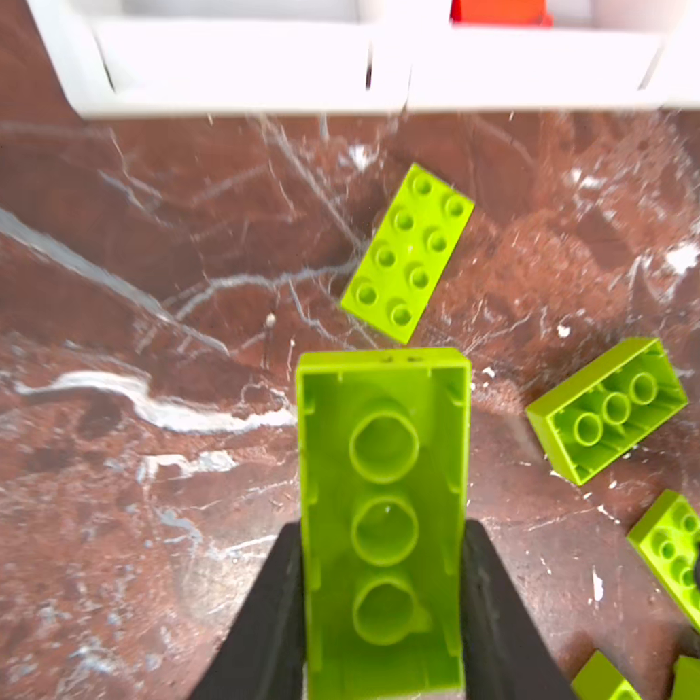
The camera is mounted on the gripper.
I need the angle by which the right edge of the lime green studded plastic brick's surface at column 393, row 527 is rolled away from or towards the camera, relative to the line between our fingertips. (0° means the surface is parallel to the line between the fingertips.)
away by 3°
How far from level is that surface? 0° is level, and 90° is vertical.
10°
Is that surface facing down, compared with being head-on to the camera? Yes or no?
yes
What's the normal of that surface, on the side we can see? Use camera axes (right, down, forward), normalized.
x=0.00, y=0.16, z=-0.99
